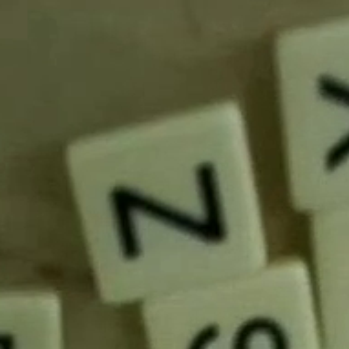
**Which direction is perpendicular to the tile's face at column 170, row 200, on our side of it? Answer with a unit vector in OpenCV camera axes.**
(0.04, 0.31, -0.95)

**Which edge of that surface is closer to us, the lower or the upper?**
the upper edge

